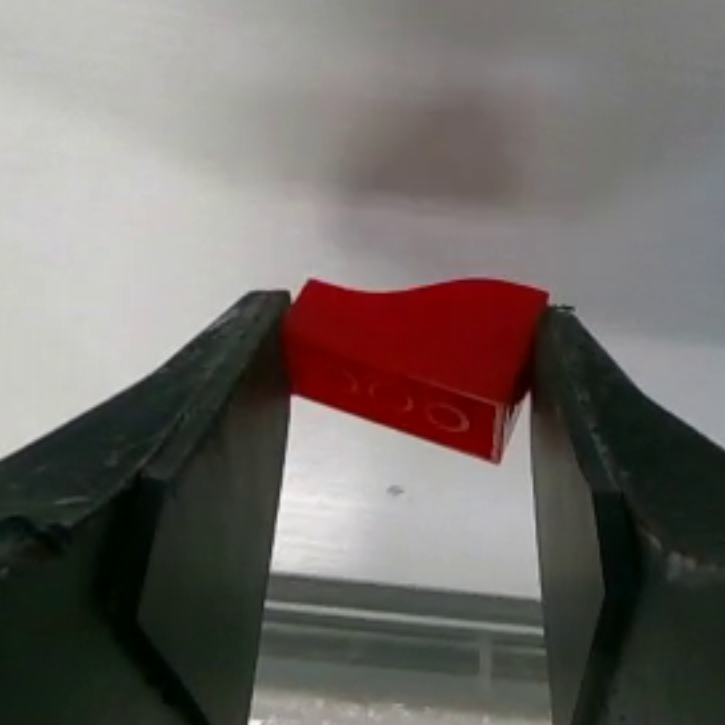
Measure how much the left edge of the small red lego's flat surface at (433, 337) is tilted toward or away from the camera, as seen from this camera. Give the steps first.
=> Normal (right, down, forward): (0.01, -0.58, -0.81)
Result: 5° toward the camera
